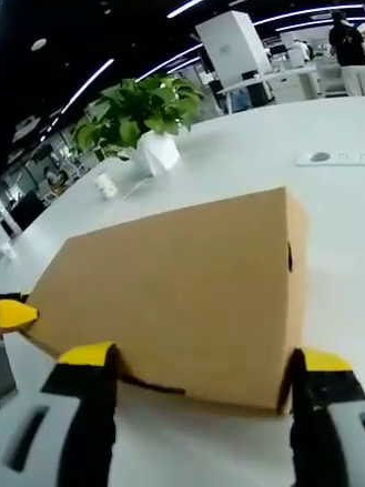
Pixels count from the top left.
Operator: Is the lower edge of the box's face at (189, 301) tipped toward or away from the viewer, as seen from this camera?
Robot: toward
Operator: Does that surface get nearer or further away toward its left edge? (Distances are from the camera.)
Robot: further away
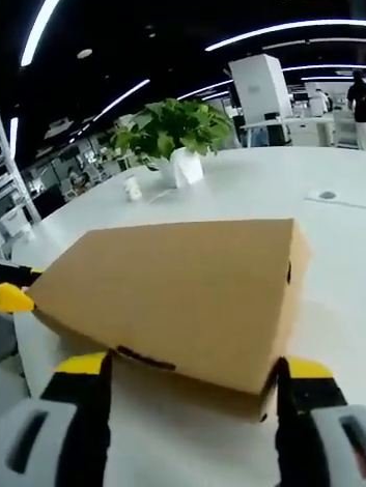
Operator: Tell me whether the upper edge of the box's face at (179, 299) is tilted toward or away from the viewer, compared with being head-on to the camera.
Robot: away
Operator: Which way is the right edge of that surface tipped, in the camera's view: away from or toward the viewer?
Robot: toward
